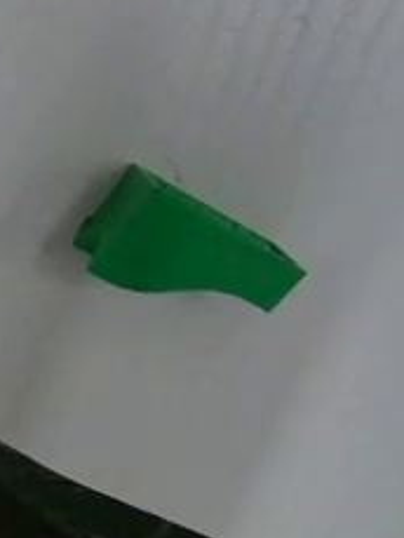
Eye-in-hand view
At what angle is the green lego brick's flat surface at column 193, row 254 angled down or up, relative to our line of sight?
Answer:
22° down
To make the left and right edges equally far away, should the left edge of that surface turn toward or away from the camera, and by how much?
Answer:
Turn it 14° away from the camera
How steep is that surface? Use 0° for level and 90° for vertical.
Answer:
2°
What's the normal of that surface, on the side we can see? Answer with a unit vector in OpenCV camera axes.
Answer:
x=0.24, y=0.37, z=-0.90
